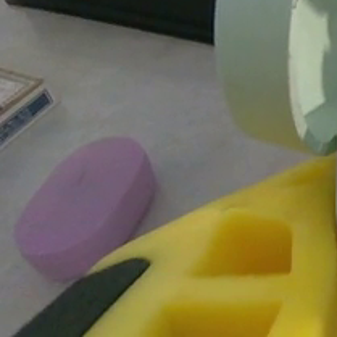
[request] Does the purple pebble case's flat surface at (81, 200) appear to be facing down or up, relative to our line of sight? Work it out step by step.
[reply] Normal (right, down, forward): (-0.31, -0.62, -0.72)
Result: up
